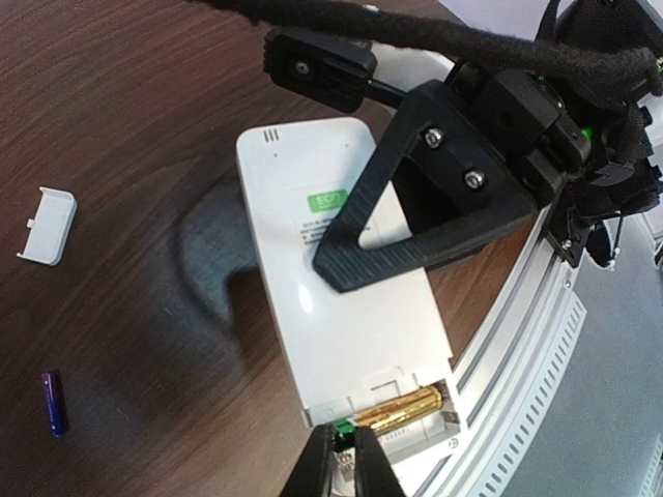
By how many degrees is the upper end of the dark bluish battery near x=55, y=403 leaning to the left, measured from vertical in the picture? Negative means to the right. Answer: 11
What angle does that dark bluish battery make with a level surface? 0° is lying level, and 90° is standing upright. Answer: 1 degree
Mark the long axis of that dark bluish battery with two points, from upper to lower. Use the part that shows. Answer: x=50, y=371 and x=62, y=436
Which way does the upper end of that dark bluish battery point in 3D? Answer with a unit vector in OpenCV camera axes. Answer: x=-0.20, y=-0.95, z=0.23
